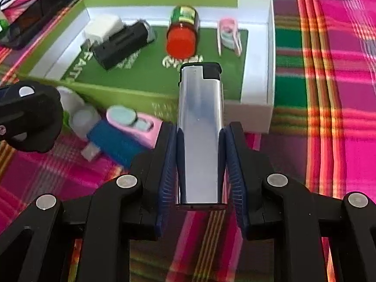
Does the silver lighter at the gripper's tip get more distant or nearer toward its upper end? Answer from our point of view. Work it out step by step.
Ends: upper x=197, y=62; lower x=202, y=210
Axis, lower to upper (right, down, forward): x=-0.01, y=-0.94, z=0.33
Result: more distant
